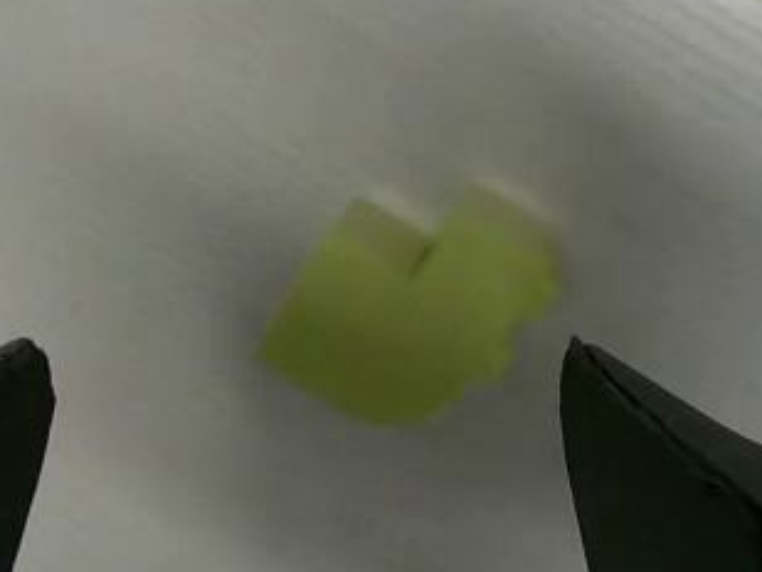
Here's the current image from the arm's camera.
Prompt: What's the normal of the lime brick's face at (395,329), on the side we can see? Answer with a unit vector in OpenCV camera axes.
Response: x=-0.18, y=0.31, z=-0.93

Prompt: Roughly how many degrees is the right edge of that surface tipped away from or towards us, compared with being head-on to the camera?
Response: 10° towards

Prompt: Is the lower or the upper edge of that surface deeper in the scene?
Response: lower

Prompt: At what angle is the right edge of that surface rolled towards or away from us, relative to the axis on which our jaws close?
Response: 12° towards

